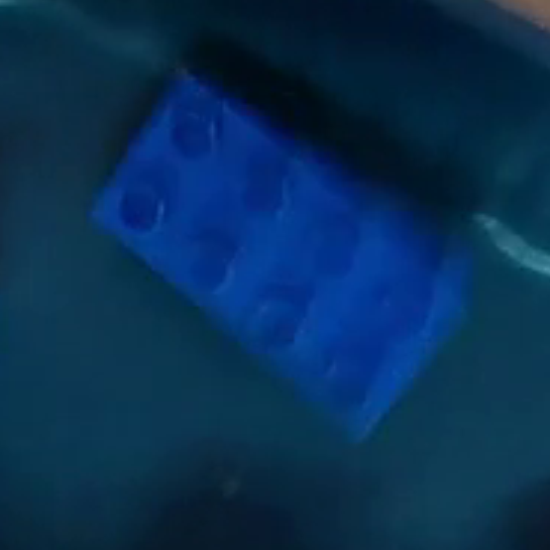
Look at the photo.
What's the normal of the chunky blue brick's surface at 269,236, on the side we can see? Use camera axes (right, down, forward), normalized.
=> (-0.03, -0.06, -1.00)
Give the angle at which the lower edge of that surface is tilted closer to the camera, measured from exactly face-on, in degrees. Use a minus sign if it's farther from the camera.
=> 5
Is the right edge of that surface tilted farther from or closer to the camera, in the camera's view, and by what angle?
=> Closer to the camera by 2 deg.
